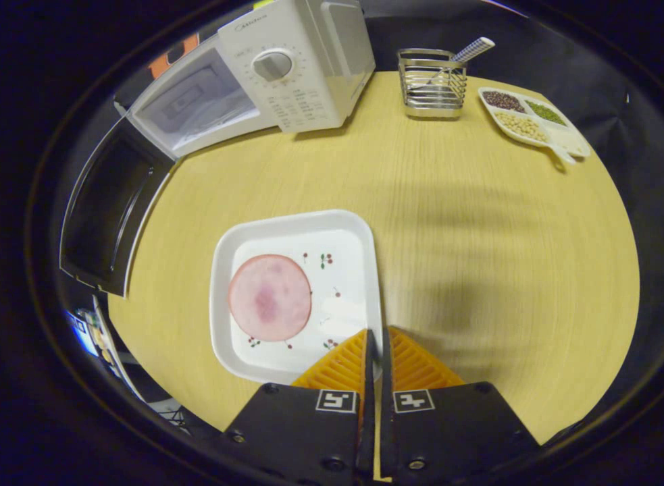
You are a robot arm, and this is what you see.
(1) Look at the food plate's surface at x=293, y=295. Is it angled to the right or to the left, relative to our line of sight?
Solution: left
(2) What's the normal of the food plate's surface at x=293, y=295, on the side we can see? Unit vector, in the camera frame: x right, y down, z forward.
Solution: [-0.29, -0.34, -0.90]
